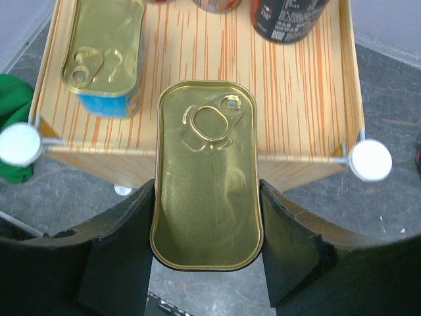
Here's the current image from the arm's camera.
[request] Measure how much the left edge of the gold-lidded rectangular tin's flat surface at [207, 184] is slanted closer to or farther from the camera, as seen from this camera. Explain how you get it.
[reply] Normal (right, down, forward): (0.03, -0.35, -0.94)
Result: closer by 1 degree
